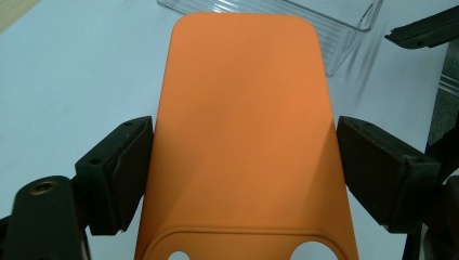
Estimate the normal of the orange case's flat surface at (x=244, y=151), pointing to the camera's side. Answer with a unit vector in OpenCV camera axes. x=0.04, y=-0.39, z=-0.92
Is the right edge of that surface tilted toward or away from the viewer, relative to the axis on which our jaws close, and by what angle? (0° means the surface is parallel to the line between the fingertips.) 2 degrees away from the viewer
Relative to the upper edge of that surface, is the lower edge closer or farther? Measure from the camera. Closer
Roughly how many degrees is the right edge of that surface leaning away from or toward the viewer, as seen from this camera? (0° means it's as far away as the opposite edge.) 6 degrees away from the viewer
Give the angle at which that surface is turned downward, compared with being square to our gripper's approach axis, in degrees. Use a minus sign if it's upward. -41
